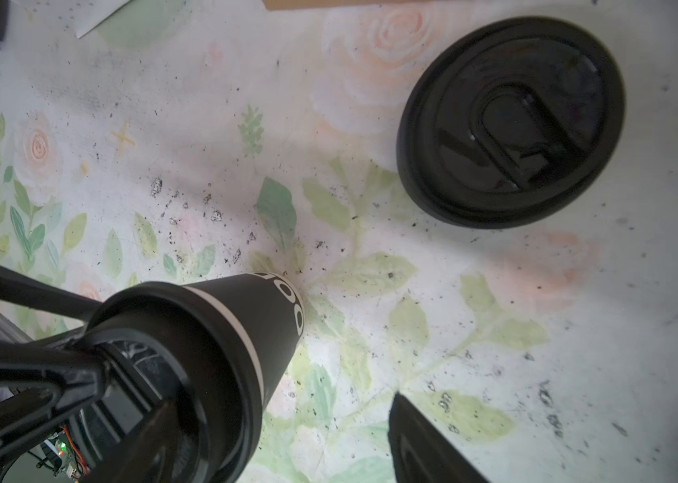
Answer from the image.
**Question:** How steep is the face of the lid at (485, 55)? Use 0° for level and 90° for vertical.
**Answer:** 2 degrees

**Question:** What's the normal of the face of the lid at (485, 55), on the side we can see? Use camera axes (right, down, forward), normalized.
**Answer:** (-0.15, 0.09, -0.98)

